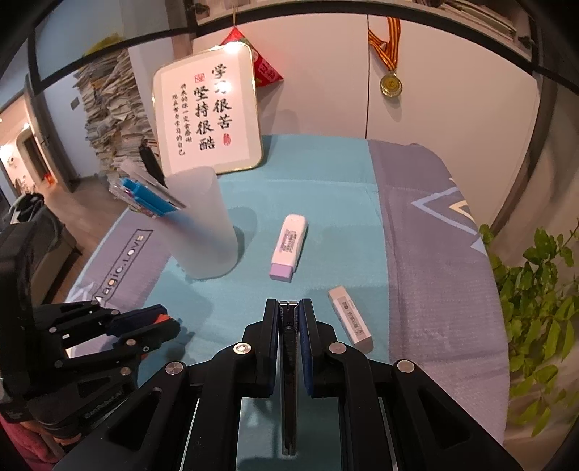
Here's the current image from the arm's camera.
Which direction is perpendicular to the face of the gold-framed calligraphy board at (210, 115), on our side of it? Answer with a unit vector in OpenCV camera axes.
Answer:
(0.01, 0.37, -0.93)
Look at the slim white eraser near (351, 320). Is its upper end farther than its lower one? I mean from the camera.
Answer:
Yes.
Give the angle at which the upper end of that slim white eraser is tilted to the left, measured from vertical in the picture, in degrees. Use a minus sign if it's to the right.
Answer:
27
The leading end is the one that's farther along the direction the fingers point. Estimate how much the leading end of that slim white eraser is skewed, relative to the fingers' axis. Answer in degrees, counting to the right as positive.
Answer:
-21
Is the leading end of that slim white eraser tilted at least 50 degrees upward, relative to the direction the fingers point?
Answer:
No.
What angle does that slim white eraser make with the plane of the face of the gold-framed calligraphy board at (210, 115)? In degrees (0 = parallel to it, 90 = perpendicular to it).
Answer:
61 degrees.
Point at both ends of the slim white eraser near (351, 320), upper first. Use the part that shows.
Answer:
(334, 287) and (367, 353)
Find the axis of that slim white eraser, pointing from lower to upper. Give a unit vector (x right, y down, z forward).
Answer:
(-0.31, -0.67, 0.68)
